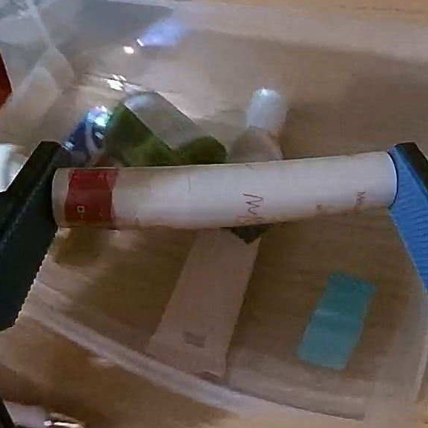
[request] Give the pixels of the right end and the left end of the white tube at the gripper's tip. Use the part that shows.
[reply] (396, 177) and (52, 199)
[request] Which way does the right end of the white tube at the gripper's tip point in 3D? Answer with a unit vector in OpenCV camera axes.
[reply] x=1.00, y=-0.06, z=0.04
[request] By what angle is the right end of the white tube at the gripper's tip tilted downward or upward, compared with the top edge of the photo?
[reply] Up by 4 degrees
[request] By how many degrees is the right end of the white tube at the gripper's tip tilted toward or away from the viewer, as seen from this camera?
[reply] Away by 4 degrees
